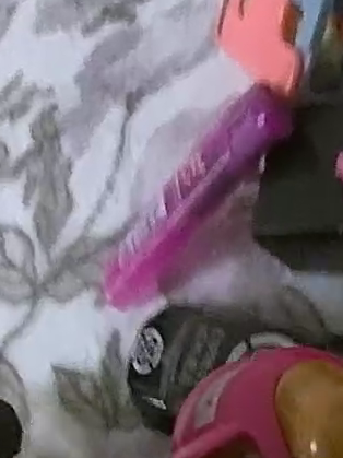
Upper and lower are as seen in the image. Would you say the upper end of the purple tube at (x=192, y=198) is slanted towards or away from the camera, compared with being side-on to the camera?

towards the camera

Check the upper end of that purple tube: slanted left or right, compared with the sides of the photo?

right

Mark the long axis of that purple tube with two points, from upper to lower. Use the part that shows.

(x=275, y=92) and (x=114, y=308)

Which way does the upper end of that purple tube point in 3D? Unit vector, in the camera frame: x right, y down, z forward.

x=0.48, y=-0.65, z=-0.59

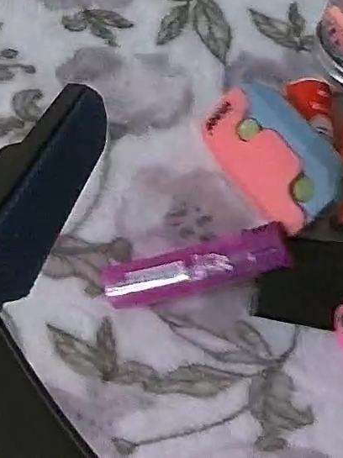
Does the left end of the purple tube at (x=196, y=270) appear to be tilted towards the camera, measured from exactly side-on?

no

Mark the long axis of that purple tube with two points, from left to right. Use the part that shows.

(x=104, y=293) and (x=287, y=241)

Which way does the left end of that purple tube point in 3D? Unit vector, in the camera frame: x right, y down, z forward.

x=-0.89, y=0.31, z=0.32

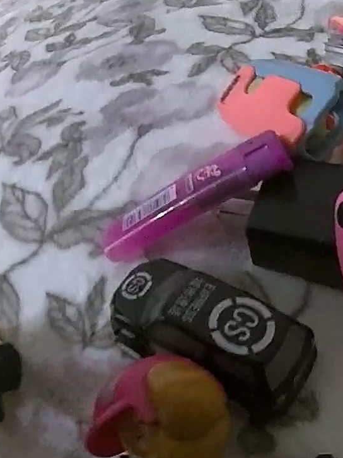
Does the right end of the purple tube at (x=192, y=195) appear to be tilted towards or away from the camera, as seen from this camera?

towards the camera

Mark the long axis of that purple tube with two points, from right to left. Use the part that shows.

(x=284, y=146) and (x=103, y=252)

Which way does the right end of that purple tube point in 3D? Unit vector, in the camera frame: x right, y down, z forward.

x=0.78, y=-0.47, z=-0.41

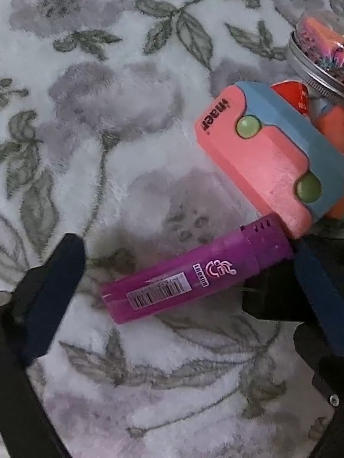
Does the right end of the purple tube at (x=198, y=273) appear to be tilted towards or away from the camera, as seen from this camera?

towards the camera

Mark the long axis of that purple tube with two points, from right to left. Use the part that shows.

(x=288, y=229) and (x=106, y=309)

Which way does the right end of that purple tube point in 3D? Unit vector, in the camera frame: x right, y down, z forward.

x=0.89, y=-0.42, z=-0.18

